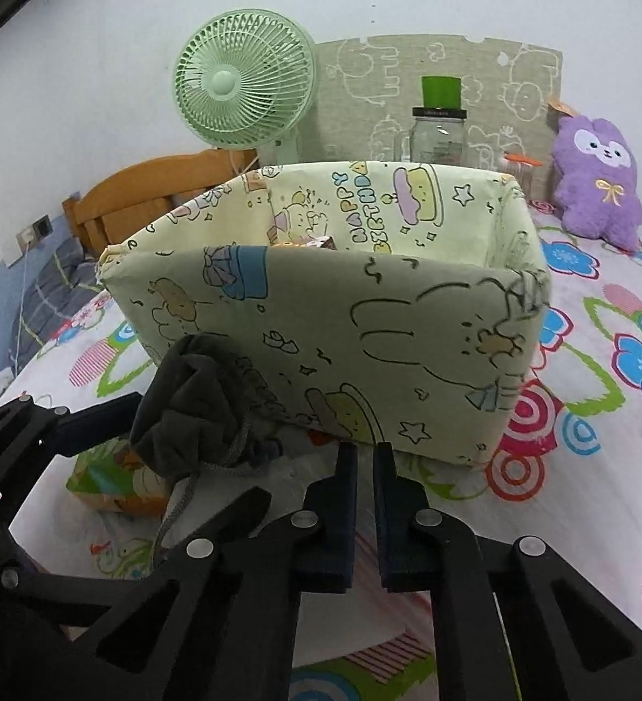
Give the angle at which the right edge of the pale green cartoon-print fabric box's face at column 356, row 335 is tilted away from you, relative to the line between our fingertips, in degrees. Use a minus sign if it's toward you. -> -18
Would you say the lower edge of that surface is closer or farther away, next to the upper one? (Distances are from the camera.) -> Farther away
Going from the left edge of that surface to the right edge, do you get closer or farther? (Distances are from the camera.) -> Closer
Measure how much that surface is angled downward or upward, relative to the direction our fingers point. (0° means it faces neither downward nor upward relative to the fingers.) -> 32 degrees down
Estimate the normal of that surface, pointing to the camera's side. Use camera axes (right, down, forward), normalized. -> x=-0.40, y=0.66, z=-0.64
